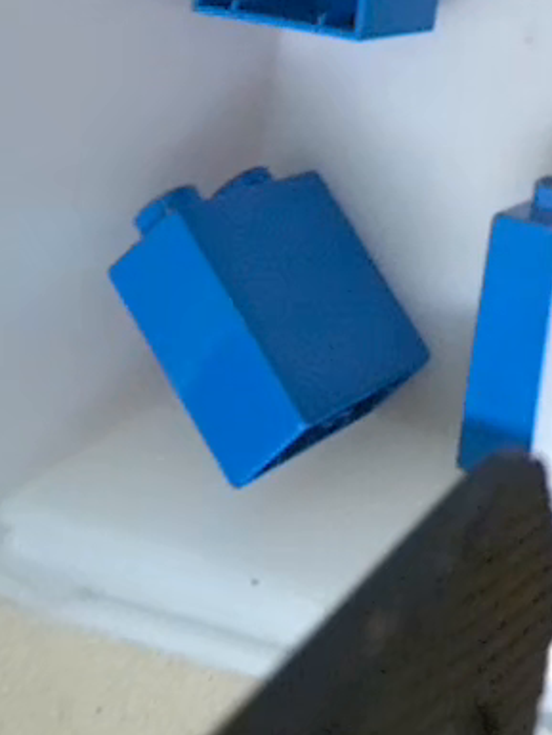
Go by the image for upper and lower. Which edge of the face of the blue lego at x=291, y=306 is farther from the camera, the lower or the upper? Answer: The upper edge
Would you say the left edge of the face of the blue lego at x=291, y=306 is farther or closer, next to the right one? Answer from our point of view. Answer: Closer
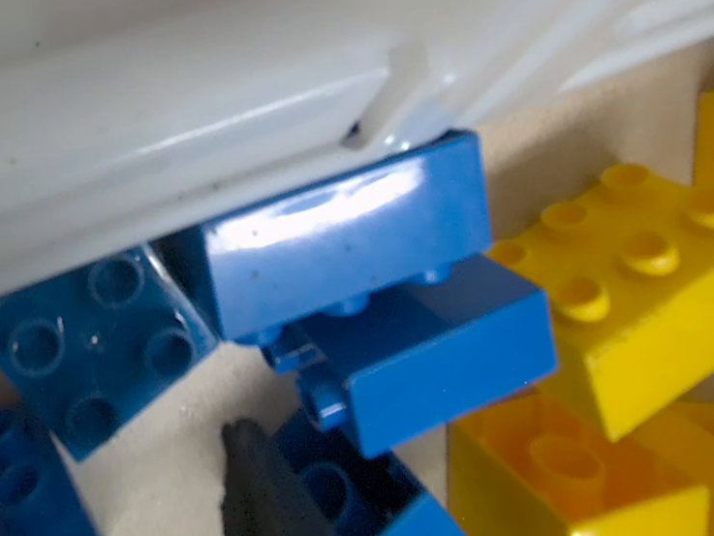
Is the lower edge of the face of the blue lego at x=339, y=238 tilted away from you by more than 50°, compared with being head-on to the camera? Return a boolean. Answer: False
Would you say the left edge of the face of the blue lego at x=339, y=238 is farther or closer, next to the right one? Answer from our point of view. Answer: Closer
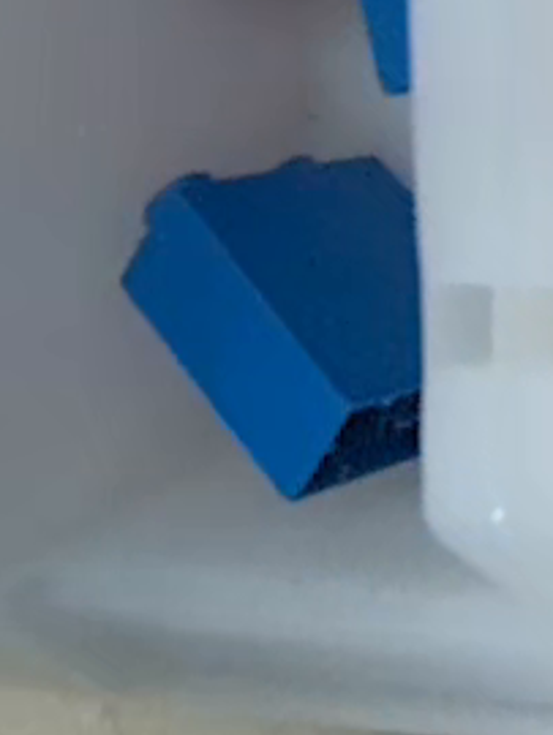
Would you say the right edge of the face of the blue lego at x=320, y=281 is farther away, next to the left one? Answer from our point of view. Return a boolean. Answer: True
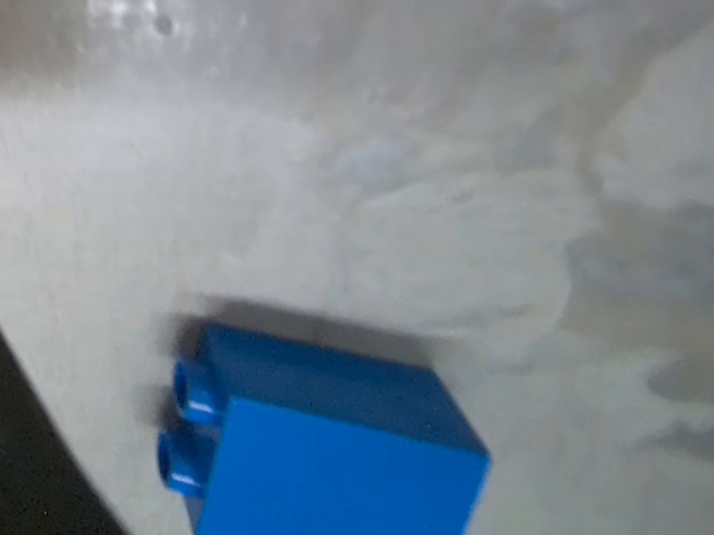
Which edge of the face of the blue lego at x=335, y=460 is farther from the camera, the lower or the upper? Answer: The lower edge
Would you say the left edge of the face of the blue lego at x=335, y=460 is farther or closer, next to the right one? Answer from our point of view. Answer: Closer
